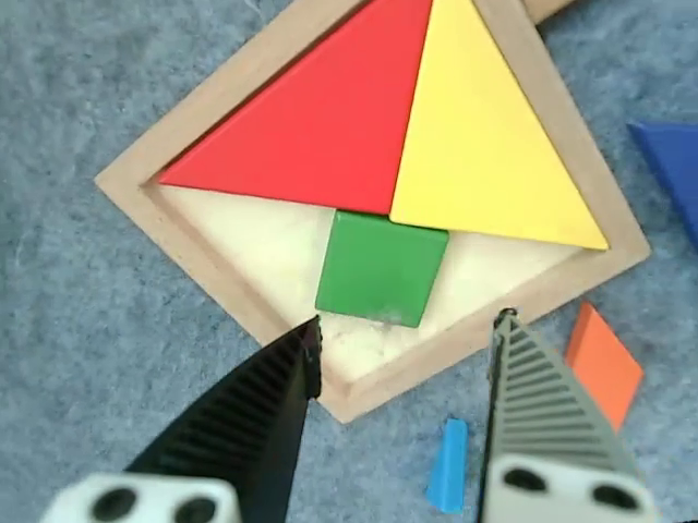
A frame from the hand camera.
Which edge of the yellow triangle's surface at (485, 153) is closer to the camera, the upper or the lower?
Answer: upper
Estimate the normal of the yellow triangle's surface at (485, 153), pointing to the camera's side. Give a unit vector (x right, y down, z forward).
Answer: (-0.01, 0.45, -0.89)
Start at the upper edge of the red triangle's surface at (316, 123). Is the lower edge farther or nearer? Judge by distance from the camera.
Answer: farther
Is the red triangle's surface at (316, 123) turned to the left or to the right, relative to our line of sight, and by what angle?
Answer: 4° left
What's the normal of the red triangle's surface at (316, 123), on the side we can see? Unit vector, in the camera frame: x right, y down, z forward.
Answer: (-0.02, 0.46, -0.89)
